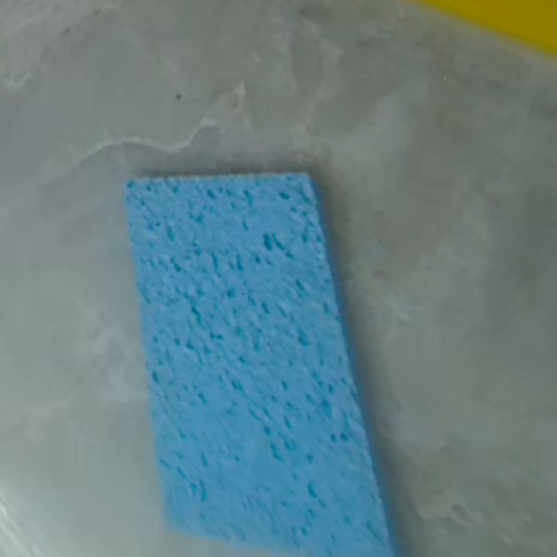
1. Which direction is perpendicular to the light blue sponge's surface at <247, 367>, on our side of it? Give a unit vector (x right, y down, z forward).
(-0.25, -0.12, -0.96)
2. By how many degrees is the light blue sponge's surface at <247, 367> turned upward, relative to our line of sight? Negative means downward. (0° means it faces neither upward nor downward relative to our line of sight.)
4
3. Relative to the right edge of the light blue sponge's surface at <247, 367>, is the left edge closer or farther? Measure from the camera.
Farther
